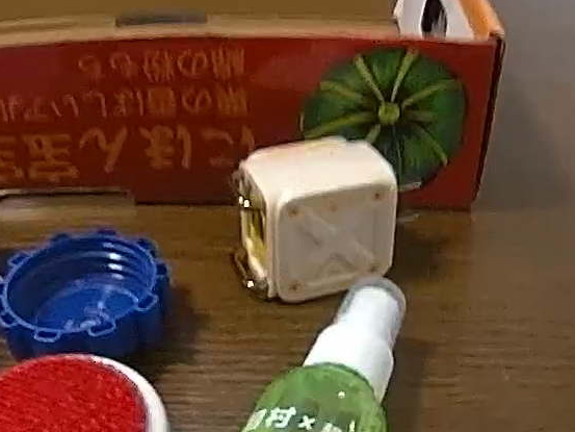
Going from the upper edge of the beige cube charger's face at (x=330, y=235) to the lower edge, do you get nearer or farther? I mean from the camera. Farther.
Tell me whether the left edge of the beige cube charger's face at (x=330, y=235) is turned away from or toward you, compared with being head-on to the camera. Toward me.
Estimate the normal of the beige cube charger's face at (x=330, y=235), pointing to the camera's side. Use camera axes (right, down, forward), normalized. x=0.35, y=0.47, z=-0.81
